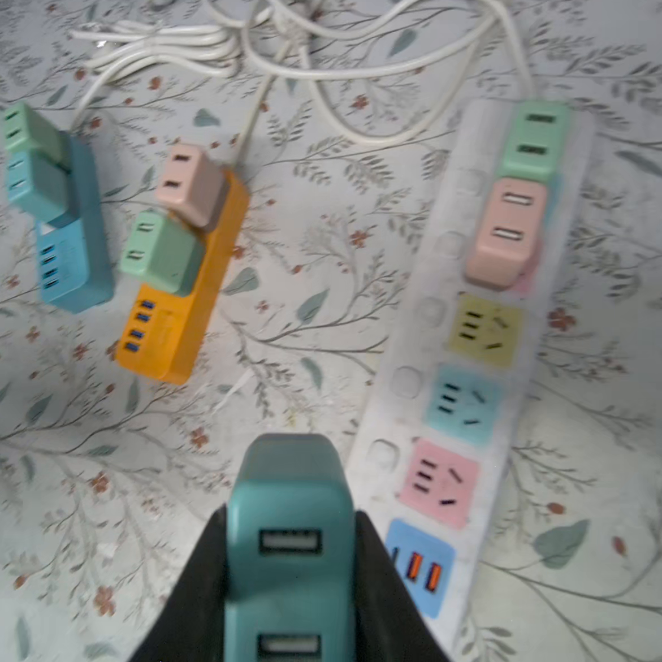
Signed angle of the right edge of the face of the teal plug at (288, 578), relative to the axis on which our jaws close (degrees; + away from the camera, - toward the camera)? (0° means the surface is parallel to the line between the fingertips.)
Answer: -2
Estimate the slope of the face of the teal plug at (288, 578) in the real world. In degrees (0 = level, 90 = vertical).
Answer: 18 degrees
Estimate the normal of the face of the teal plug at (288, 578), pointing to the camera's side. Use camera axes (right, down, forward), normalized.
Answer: [0.08, -0.04, -1.00]
